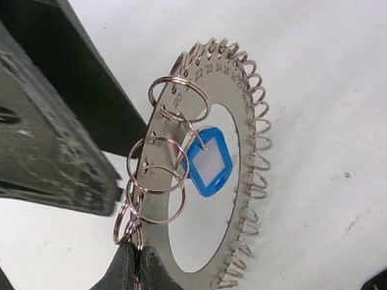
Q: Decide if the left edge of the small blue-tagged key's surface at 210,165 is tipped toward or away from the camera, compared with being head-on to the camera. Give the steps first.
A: Normal (right, down, forward): [0.75, 0.21, -0.62]
Result: Toward.
